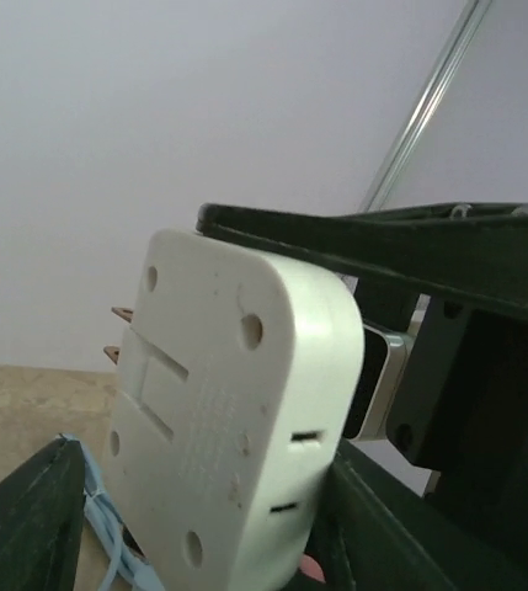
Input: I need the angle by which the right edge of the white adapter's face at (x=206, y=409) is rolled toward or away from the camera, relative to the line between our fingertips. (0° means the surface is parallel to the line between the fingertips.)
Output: 51° toward the camera
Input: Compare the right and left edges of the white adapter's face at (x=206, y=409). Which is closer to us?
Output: the right edge
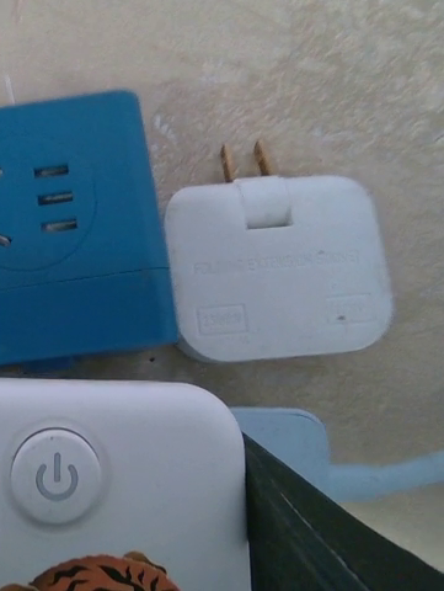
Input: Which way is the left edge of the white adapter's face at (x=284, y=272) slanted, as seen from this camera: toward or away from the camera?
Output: toward the camera
